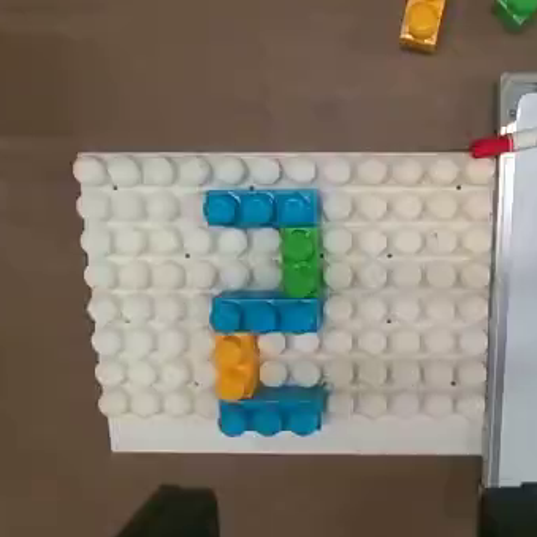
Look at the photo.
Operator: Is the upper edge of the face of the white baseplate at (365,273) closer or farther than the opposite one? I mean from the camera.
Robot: closer
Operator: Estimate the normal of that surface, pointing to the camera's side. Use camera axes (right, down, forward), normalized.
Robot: [-0.20, 0.16, -0.97]
